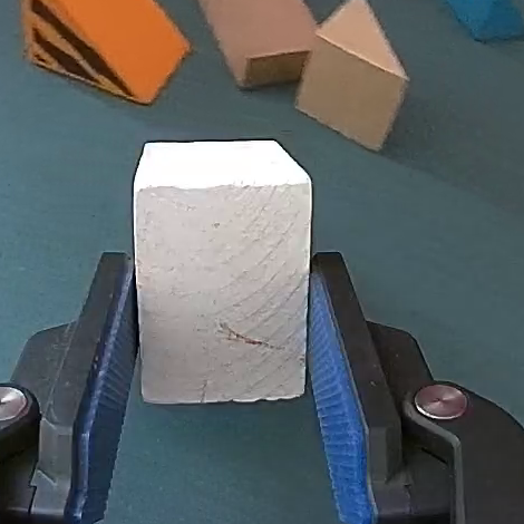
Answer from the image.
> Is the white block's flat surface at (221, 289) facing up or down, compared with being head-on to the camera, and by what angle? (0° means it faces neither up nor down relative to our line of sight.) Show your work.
Normal (right, down, forward): [0.11, 0.33, -0.94]
Result: 22° down
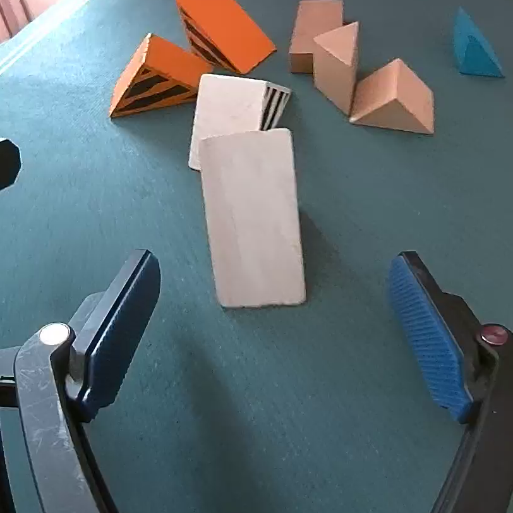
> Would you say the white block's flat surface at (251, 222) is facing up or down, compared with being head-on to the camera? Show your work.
Normal (right, down, forward): [-0.13, 0.33, -0.94]
Result: down
